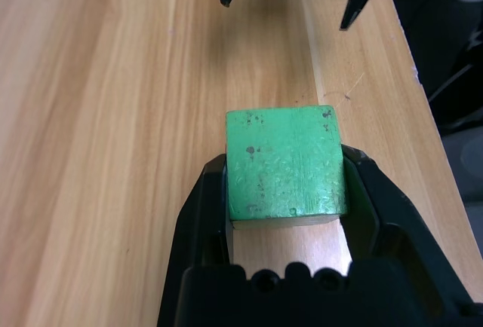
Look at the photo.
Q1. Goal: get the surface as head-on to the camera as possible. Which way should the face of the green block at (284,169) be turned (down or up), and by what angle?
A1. turn it down by 13 degrees

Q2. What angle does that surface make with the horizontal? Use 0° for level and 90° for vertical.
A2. 8 degrees

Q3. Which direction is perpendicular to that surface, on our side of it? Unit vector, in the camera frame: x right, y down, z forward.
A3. x=-0.04, y=-0.24, z=-0.97

